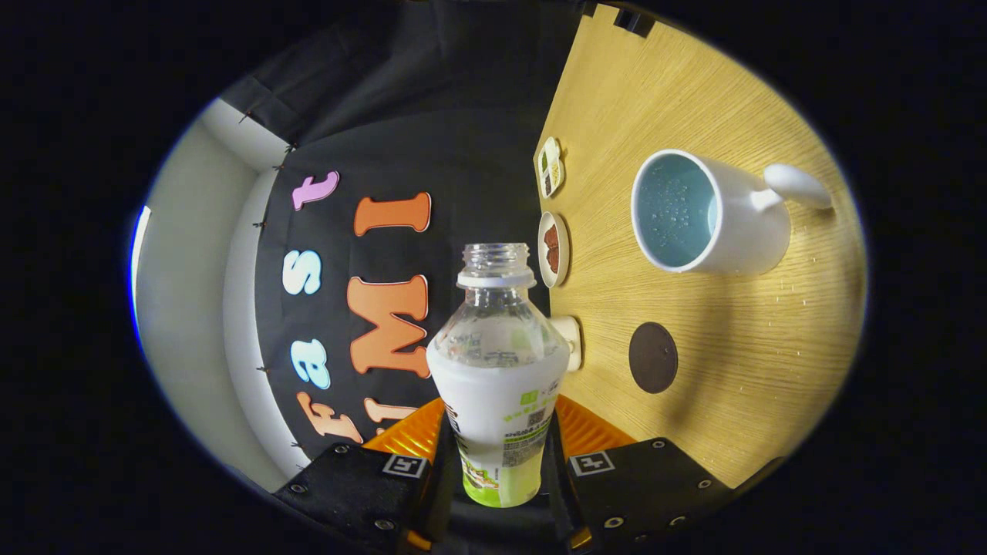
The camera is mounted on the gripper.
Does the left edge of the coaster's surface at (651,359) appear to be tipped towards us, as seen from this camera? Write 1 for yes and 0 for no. 0
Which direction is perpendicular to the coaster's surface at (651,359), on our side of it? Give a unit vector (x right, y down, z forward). (-1.00, 0.04, -0.08)
